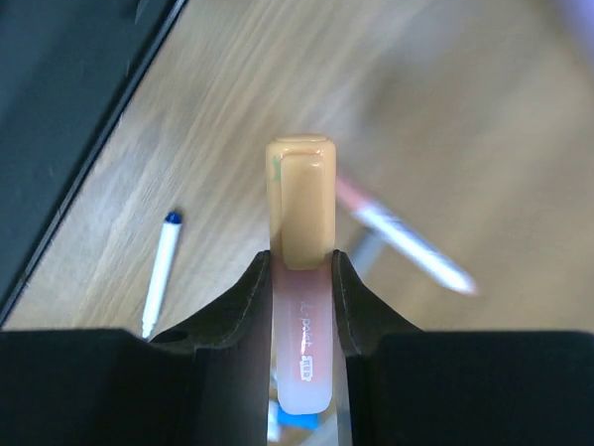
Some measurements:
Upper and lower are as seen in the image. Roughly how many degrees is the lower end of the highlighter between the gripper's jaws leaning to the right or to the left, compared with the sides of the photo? right by 1°
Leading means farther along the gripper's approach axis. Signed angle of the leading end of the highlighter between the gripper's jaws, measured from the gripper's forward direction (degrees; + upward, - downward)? 57
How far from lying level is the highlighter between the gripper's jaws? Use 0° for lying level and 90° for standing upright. 1°
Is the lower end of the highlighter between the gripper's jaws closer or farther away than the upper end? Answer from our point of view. farther away
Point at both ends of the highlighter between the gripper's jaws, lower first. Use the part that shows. column 304, row 413 and column 300, row 135
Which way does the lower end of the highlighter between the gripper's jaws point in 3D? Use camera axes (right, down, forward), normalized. x=0.02, y=0.95, z=0.32
